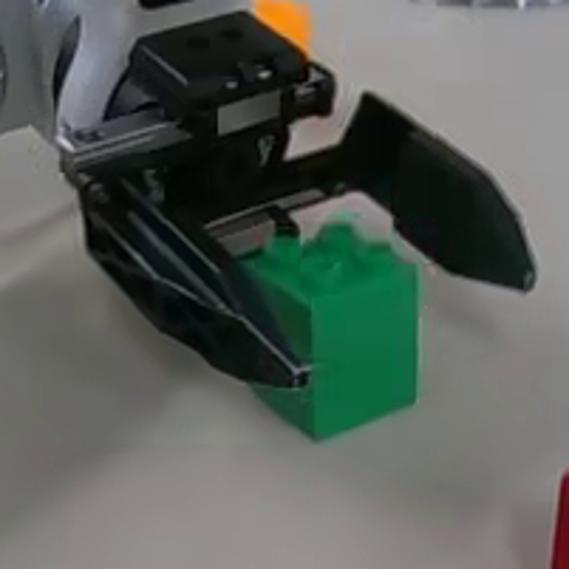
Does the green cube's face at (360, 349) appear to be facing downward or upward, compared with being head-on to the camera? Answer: Down
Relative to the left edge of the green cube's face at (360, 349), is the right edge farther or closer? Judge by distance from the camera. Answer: Farther
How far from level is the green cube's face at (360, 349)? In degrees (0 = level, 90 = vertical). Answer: 89°
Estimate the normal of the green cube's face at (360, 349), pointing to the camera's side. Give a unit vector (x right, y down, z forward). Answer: (0.53, 0.35, -0.77)
